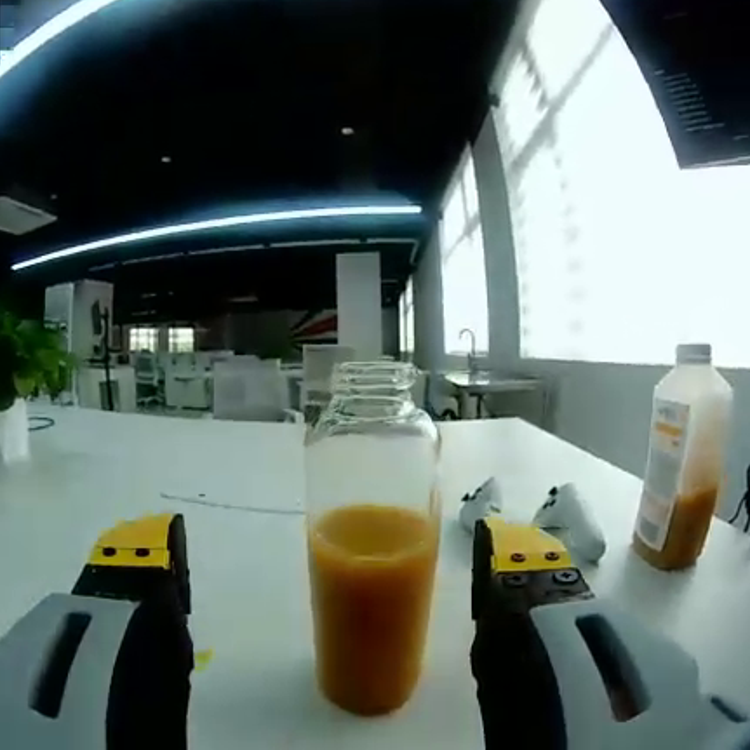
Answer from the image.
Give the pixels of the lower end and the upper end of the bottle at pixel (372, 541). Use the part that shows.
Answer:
(366, 714) and (372, 362)
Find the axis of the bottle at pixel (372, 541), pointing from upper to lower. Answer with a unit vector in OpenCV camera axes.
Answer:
x=0.02, y=1.00, z=0.00
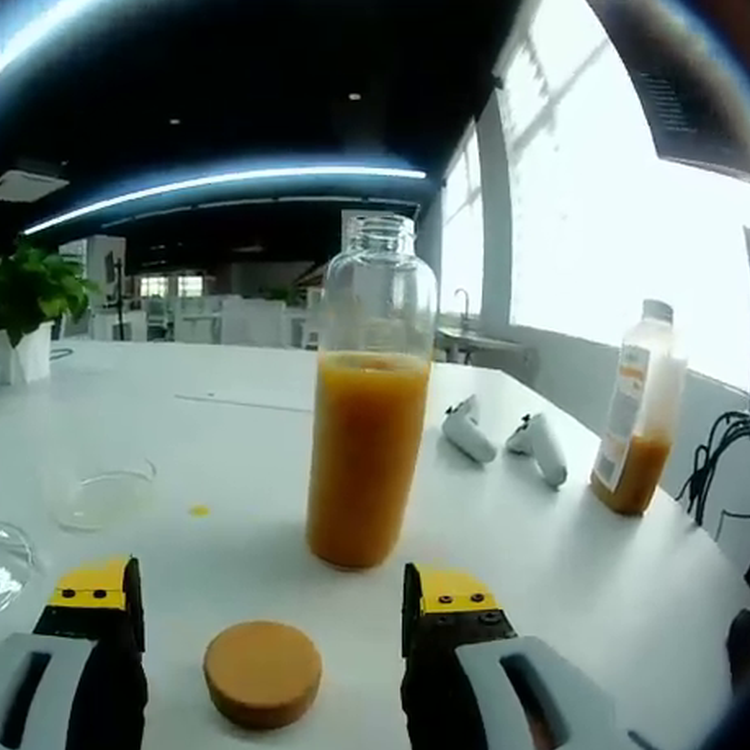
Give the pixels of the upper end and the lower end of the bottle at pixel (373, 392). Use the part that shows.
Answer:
(378, 215) and (351, 568)
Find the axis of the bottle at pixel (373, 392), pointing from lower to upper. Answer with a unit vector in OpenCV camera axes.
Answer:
x=0.07, y=-0.98, z=-0.16
